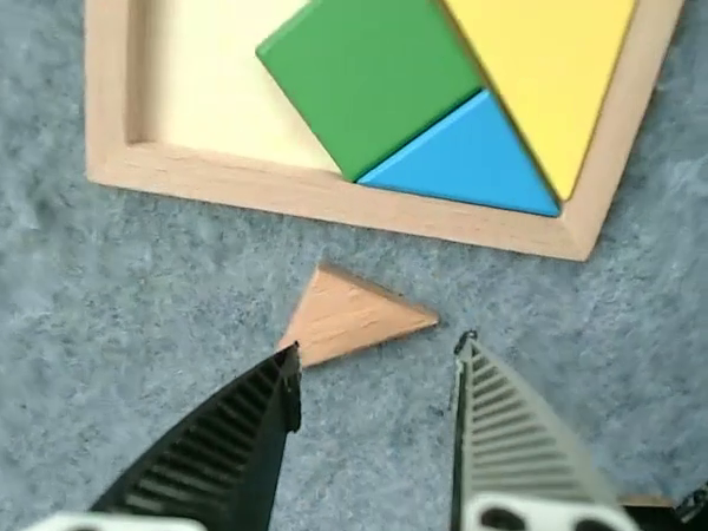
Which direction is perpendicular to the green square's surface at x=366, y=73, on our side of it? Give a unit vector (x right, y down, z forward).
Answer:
(-0.02, 0.36, -0.93)
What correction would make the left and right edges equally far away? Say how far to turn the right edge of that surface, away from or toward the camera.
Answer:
0 degrees
